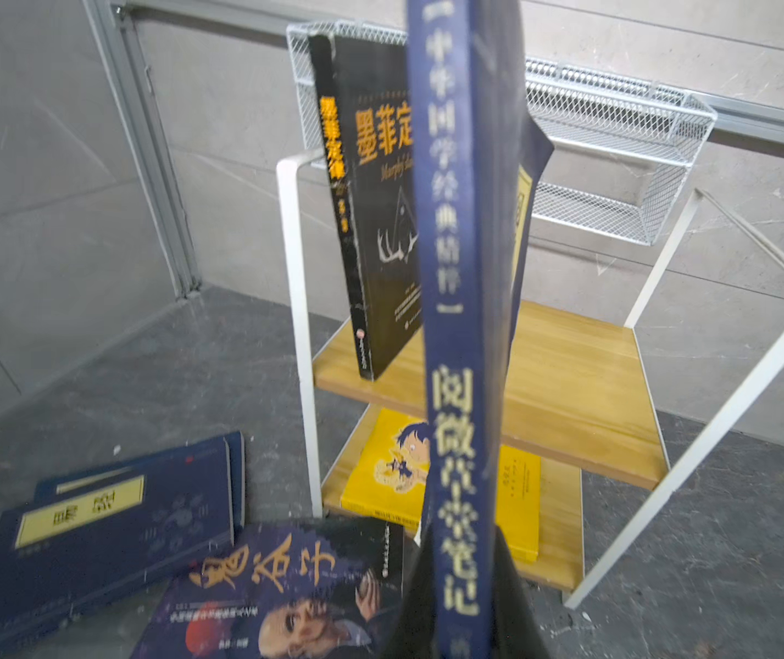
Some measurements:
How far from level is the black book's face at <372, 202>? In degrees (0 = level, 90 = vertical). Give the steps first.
Normal (right, down, forward): [0.89, 0.18, -0.41]
Up: [0.04, -0.80, -0.59]
Result: 82 deg
